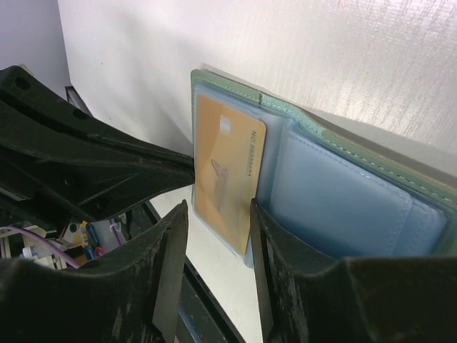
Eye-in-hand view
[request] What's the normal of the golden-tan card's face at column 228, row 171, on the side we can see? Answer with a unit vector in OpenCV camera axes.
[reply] (-0.77, 0.25, -0.58)
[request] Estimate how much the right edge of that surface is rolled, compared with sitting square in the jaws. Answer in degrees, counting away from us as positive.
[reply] -51
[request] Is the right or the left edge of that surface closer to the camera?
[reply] the right edge
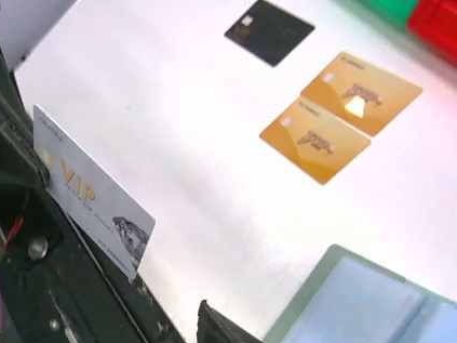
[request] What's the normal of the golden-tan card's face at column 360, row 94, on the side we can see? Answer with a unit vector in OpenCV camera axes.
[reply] (-0.30, -0.46, -0.84)
